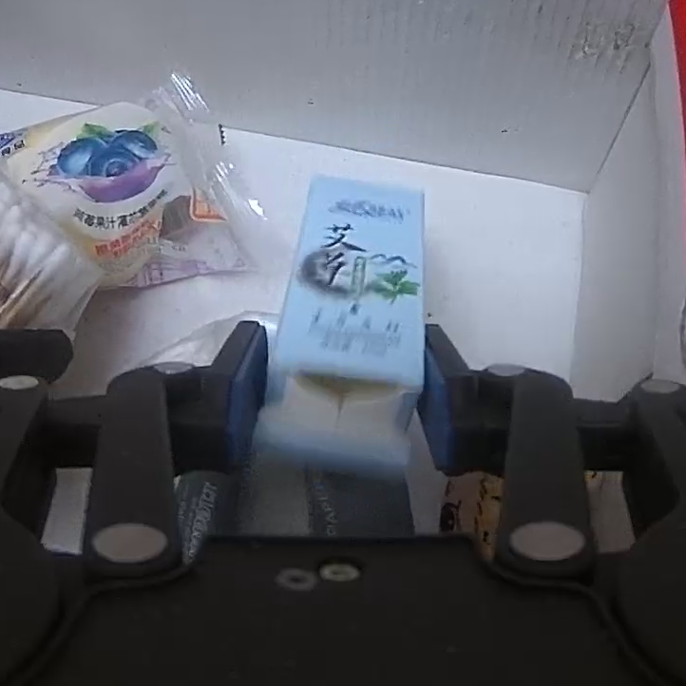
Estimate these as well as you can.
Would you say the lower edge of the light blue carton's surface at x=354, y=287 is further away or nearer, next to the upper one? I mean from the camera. nearer
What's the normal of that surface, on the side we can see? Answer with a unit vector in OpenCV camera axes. [-0.02, -0.46, -0.89]
